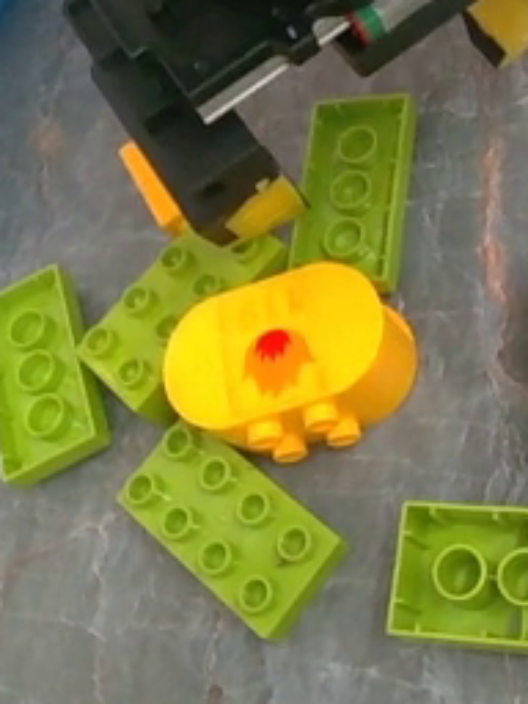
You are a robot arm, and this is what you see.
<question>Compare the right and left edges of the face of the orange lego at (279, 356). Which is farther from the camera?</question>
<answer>left</answer>
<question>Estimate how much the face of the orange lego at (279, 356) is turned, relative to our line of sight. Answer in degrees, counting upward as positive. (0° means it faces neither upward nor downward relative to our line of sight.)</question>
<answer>18</answer>
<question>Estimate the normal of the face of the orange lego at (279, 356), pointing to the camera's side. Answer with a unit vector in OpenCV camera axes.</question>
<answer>x=-0.40, y=-0.29, z=-0.87</answer>
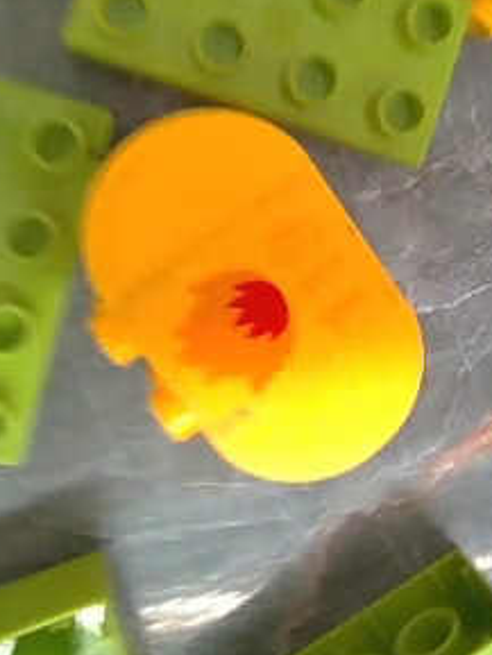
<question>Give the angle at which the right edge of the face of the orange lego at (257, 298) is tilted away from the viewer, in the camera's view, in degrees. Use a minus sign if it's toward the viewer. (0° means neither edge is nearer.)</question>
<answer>7</answer>
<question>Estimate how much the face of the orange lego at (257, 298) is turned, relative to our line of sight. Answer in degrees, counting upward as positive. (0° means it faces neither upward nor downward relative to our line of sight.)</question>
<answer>-10</answer>
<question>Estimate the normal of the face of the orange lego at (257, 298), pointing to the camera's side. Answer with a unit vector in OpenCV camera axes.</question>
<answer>x=0.11, y=0.21, z=-0.97</answer>
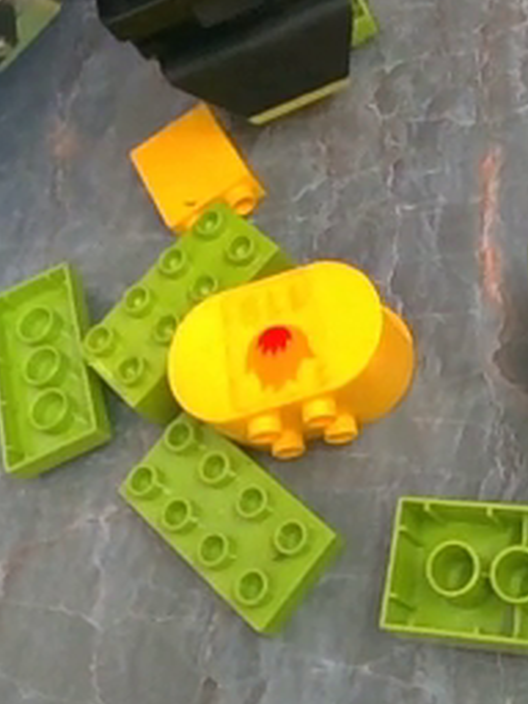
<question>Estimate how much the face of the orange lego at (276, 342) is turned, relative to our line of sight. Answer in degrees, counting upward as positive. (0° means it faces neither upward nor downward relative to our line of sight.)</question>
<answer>21</answer>
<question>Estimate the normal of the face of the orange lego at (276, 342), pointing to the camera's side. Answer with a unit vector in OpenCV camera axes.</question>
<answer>x=-0.40, y=-0.33, z=-0.86</answer>
